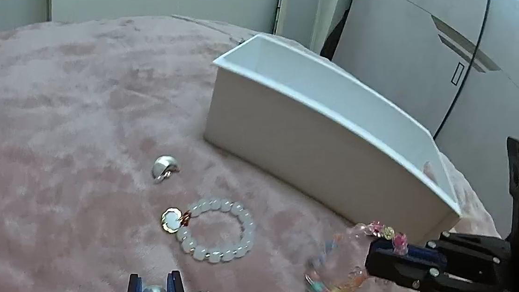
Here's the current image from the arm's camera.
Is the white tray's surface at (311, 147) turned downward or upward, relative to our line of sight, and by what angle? 33 degrees downward
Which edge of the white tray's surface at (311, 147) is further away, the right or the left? the left edge
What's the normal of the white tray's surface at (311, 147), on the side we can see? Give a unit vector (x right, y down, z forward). (-0.31, 0.55, -0.78)
